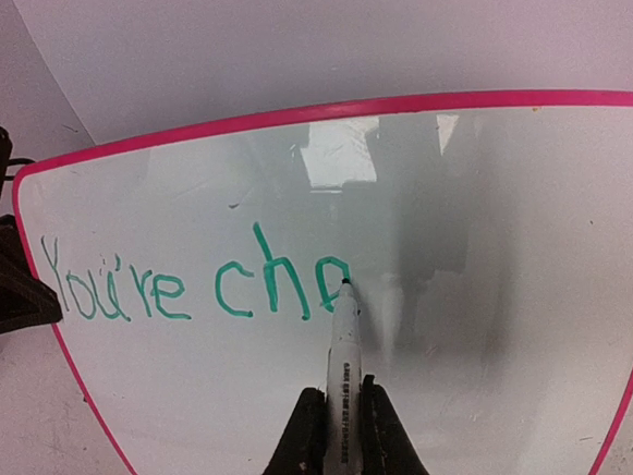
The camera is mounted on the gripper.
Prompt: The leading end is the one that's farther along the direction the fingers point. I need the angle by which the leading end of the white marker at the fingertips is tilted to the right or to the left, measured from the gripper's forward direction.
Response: Right by 2 degrees

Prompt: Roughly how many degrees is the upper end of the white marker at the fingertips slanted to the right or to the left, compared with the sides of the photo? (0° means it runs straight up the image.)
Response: Right by 2 degrees

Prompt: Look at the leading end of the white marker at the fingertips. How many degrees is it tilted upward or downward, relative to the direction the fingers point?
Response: Down by 10 degrees

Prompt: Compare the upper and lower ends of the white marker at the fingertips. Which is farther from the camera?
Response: Upper

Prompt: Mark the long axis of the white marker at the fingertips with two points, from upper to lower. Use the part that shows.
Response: (347, 279) and (340, 474)

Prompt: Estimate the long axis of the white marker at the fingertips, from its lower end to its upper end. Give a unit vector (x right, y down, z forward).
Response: [0.09, -0.33, 0.94]

